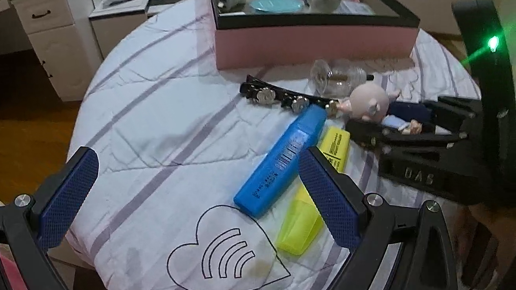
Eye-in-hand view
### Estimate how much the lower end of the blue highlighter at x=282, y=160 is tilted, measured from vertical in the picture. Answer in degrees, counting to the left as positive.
35

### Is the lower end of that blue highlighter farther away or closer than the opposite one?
closer

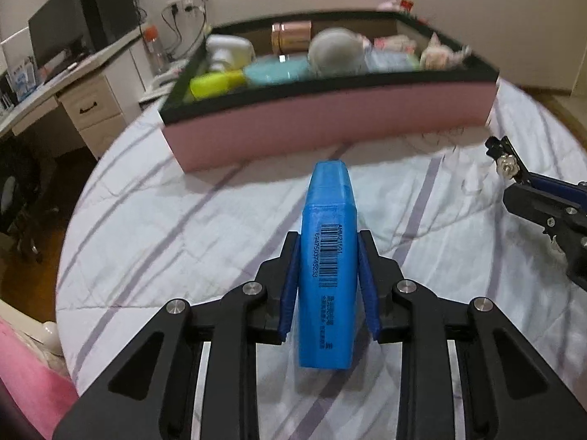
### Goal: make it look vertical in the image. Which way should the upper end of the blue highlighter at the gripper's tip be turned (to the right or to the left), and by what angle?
turn it 2° to the left

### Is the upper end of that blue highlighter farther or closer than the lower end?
farther

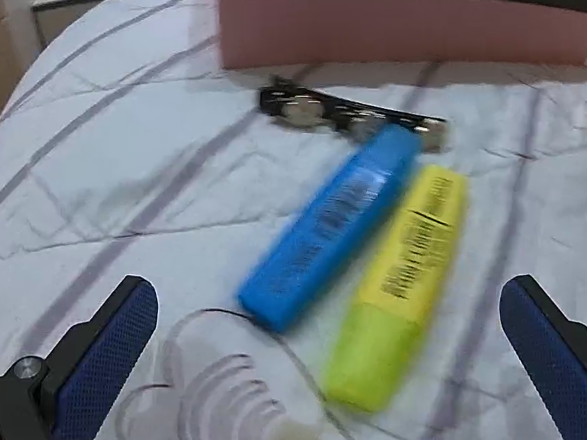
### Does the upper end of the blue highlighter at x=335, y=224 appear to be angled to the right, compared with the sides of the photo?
yes

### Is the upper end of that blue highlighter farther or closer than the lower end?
farther

